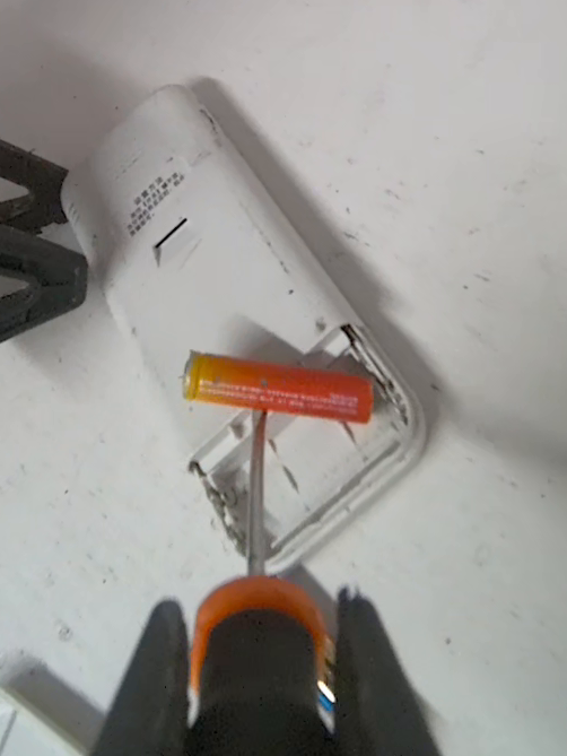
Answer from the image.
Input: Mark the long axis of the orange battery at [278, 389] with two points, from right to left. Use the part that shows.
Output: [373, 403] and [184, 374]
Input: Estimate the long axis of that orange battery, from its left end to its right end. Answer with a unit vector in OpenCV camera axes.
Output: x=0.98, y=0.13, z=-0.14
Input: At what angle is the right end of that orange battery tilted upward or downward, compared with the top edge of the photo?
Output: 9° down
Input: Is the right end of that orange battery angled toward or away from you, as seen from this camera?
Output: toward
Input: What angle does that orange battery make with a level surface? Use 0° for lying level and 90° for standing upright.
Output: 20°
